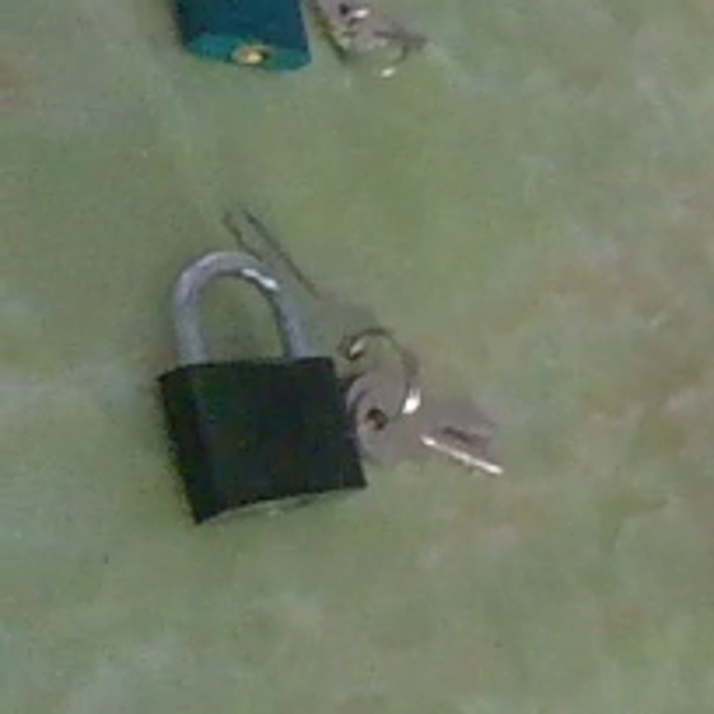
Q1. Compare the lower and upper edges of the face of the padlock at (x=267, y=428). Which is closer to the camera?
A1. the lower edge

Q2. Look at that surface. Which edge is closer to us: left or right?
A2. the left edge

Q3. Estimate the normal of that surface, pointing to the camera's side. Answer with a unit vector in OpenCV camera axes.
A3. x=0.61, y=-0.32, z=-0.72

